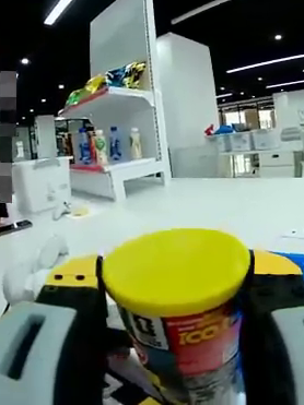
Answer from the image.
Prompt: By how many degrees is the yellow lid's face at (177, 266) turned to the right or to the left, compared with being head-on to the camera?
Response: 6 degrees left

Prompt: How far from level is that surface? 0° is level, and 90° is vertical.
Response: 7 degrees

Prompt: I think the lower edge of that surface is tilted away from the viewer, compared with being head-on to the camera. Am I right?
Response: no

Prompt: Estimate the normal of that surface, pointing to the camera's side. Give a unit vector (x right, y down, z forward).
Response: (-0.09, -0.92, -0.37)

